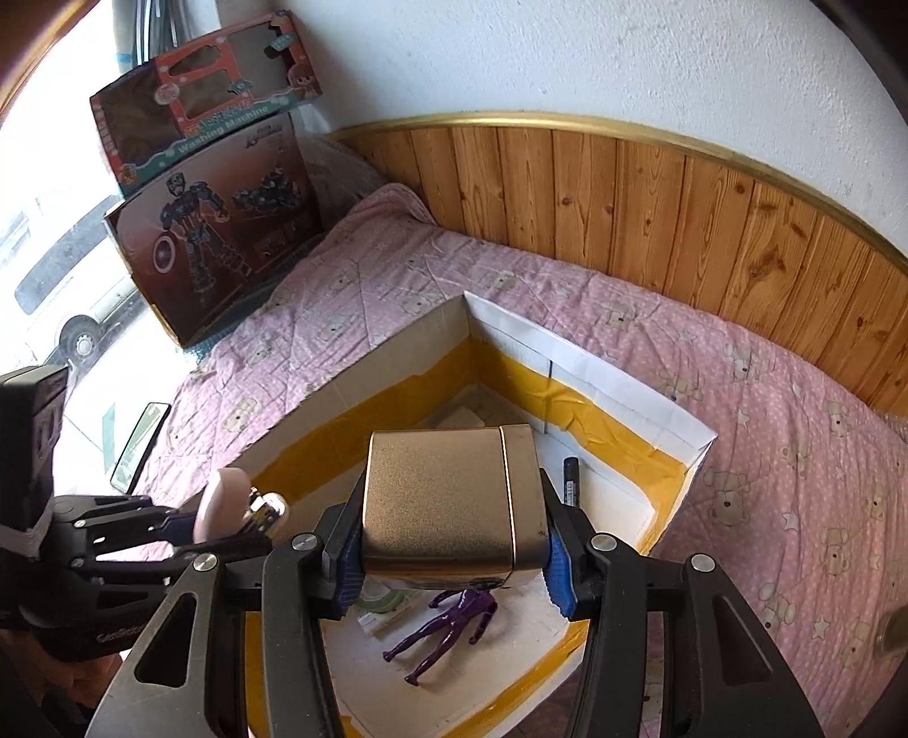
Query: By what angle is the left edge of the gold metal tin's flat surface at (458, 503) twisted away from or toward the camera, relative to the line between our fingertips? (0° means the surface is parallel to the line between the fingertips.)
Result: 2° away from the camera
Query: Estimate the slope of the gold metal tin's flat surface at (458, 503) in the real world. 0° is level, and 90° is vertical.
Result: 7°
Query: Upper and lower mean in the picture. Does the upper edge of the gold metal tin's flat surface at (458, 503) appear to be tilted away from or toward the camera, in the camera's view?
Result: away from the camera
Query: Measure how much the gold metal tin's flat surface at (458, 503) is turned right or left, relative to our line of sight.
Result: 1° left
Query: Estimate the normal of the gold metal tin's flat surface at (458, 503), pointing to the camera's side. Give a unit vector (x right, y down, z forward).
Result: [-0.04, -0.64, -0.77]
